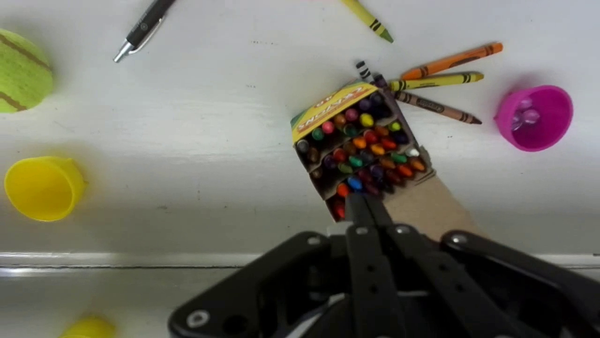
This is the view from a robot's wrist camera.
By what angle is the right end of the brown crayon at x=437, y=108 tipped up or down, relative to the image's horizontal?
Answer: Down by 19°
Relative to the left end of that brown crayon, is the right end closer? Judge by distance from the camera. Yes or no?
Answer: No
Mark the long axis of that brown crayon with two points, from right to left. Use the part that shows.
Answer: x=481, y=123 and x=395, y=94
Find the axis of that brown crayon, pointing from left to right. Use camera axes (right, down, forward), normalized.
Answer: [0.95, 0.27, 0.16]
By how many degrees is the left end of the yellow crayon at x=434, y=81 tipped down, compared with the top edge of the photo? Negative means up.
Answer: 6
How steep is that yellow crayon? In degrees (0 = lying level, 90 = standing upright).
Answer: 0°
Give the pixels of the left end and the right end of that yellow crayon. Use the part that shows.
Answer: x=389, y=86 and x=483, y=76
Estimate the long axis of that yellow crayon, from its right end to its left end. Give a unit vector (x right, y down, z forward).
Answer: [-0.99, 0.11, 0.00]
